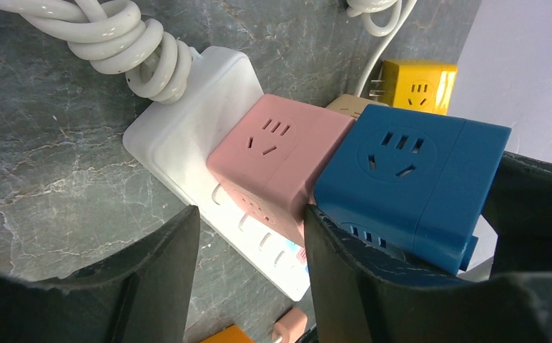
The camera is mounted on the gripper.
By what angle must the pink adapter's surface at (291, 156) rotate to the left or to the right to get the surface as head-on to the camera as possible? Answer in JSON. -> {"turn": "right", "degrees": 16}
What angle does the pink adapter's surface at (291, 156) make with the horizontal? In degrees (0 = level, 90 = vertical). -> 89 degrees
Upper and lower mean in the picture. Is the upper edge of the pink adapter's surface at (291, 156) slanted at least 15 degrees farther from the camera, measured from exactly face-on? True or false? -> true
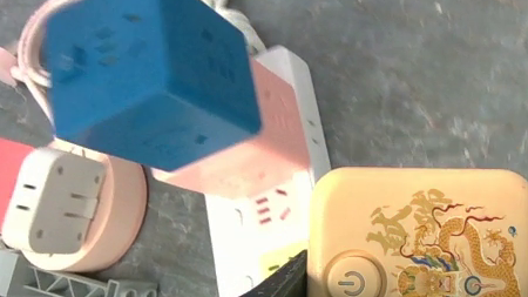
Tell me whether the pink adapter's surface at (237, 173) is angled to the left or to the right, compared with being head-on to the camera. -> right
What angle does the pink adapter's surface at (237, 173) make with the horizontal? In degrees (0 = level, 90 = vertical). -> 90 degrees
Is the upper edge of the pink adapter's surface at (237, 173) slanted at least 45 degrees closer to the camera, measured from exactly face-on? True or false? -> true
